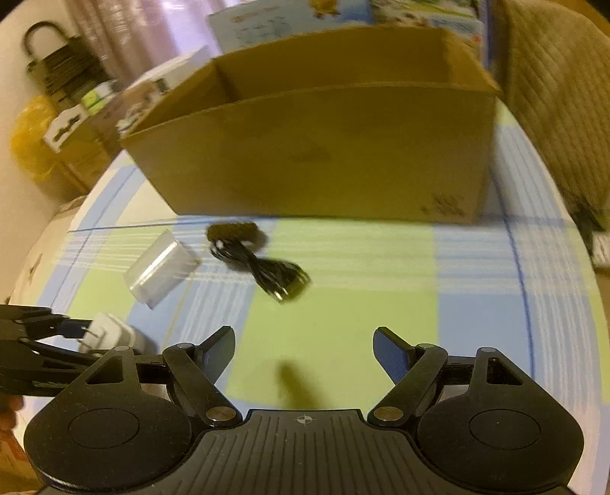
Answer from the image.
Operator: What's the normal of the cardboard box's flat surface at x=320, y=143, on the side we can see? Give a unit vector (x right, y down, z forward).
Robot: [-0.25, 0.82, -0.51]
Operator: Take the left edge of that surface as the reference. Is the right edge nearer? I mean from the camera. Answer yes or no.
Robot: yes
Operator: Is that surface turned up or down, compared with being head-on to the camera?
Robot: down
